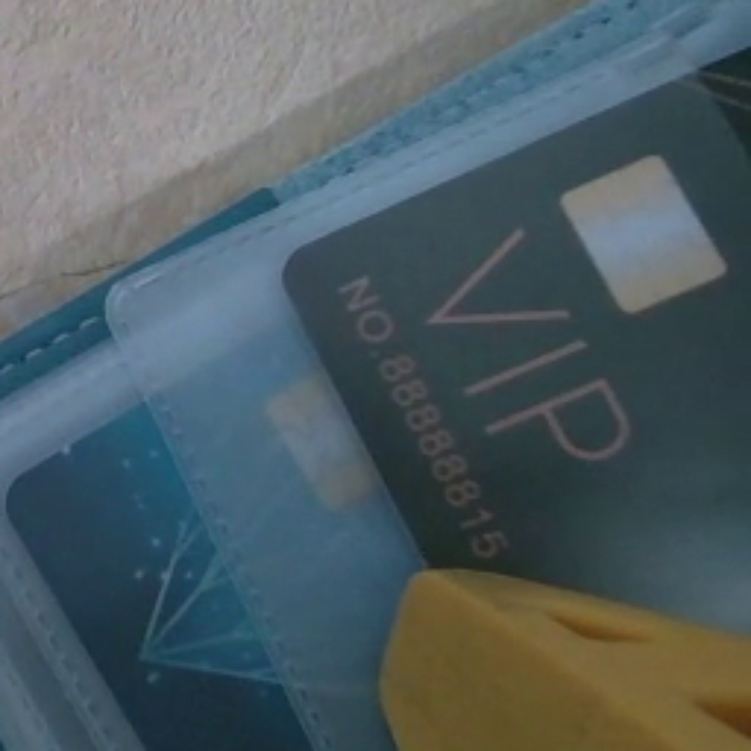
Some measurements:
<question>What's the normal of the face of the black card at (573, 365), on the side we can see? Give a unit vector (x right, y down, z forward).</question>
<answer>x=0.29, y=0.02, z=-0.96</answer>
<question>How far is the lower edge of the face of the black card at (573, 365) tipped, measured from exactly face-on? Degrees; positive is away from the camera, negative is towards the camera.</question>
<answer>0</answer>
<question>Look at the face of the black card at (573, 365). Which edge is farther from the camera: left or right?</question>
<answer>the right edge</answer>
